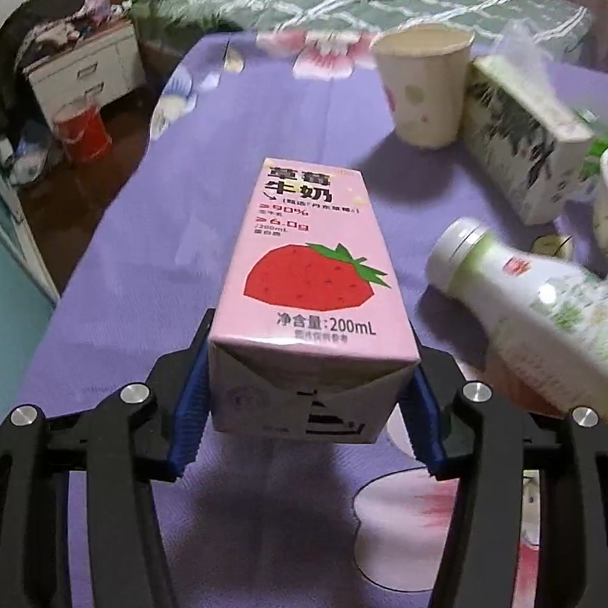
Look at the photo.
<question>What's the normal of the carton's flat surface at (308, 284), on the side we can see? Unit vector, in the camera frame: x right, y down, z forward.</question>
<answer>[0.12, -0.72, -0.68]</answer>
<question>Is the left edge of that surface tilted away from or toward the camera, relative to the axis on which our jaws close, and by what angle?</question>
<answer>6° toward</answer>
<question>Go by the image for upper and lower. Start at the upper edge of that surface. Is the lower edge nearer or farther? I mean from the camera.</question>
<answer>nearer</answer>
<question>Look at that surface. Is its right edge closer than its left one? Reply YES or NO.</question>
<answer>NO</answer>
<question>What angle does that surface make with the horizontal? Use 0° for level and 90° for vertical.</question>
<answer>18°</answer>
